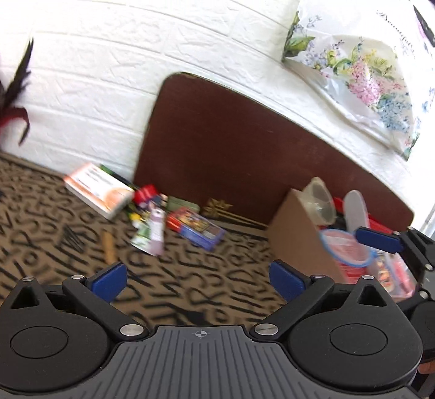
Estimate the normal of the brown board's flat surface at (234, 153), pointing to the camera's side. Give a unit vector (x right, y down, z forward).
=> [0.12, 0.46, -0.88]
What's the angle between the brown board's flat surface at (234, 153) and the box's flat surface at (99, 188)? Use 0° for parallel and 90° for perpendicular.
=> 70 degrees
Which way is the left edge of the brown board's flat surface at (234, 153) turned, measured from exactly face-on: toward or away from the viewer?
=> toward
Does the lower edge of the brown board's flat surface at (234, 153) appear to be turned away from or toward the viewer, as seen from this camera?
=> away
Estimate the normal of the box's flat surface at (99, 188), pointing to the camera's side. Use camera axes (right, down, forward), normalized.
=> [0.29, -0.66, -0.69]
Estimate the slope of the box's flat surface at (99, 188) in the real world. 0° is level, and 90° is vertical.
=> 19 degrees
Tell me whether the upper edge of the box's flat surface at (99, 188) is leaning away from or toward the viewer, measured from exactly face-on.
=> away
